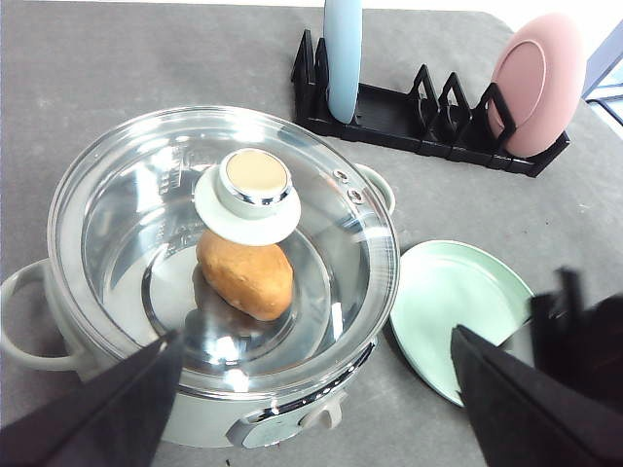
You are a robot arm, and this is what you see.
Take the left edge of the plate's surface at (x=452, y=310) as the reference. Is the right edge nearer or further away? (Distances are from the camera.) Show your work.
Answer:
Normal (right, down, forward): [0.28, -0.58, -0.77]
Result: Further away.
